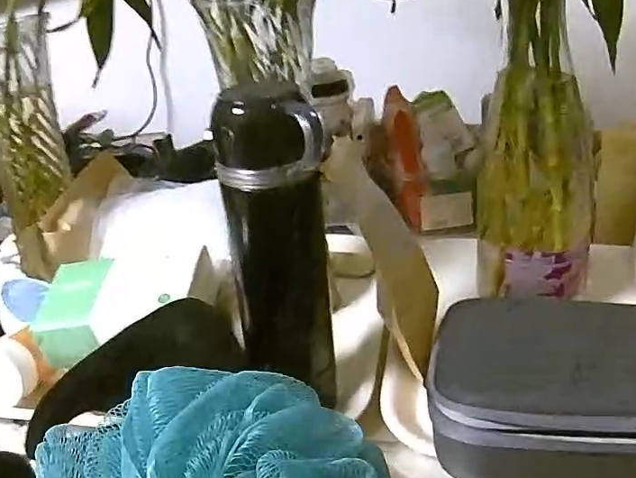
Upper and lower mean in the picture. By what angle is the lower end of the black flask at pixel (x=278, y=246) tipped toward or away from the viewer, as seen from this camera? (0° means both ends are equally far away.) Away from the viewer by 29 deg.
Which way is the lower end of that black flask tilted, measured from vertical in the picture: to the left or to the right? To the right.
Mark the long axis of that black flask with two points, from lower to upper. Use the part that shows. (x=304, y=411) and (x=249, y=83)
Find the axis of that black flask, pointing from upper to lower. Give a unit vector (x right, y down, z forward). (0.11, 0.88, 0.46)
